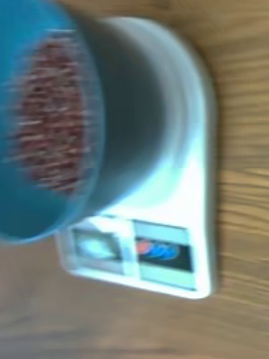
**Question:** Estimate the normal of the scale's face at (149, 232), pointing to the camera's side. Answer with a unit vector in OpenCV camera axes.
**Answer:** x=-0.75, y=0.22, z=-0.62

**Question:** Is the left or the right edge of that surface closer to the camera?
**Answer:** the right edge

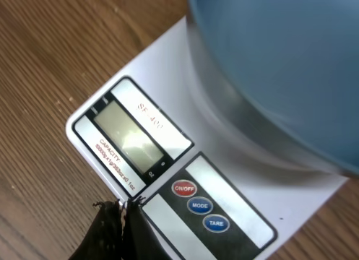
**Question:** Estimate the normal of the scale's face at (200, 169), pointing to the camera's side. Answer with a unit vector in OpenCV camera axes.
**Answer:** x=0.09, y=-0.13, z=-0.99

